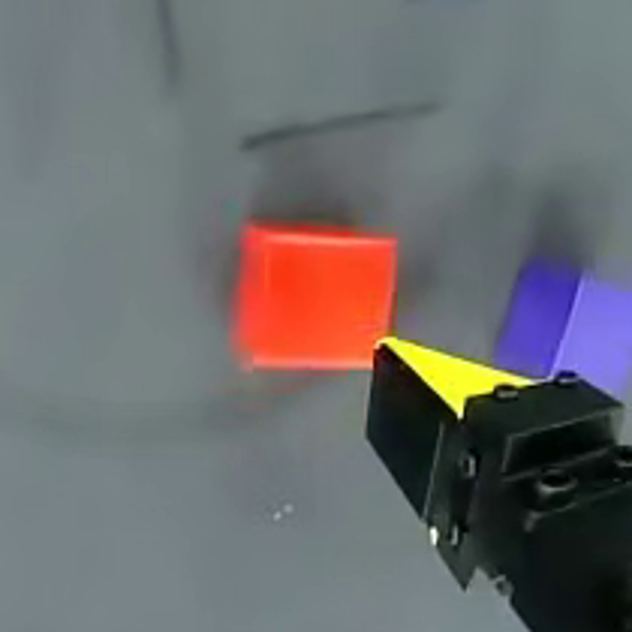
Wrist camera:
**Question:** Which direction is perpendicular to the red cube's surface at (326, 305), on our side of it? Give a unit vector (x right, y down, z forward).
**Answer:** [0.23, 0.26, -0.94]

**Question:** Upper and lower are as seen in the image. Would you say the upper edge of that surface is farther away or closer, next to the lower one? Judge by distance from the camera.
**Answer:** closer

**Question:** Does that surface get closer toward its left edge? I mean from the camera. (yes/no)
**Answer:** yes

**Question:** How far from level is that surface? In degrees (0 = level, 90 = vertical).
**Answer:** 3°

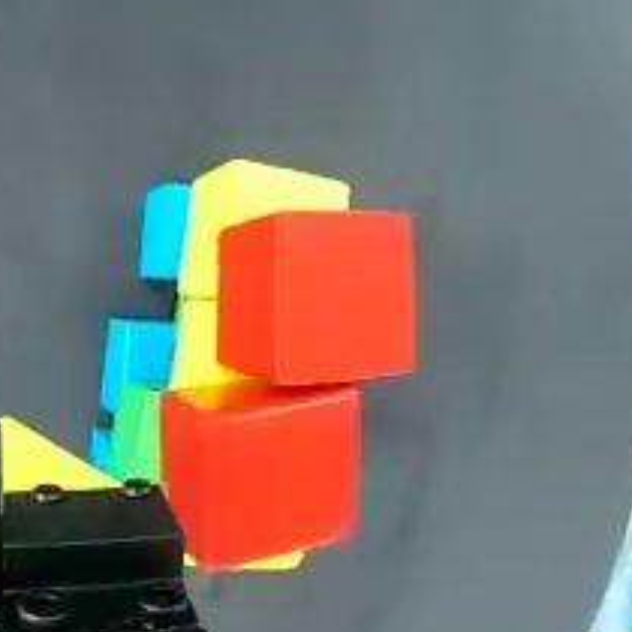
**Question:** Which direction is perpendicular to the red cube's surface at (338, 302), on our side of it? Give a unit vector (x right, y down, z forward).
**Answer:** [0.47, 0.01, -0.88]

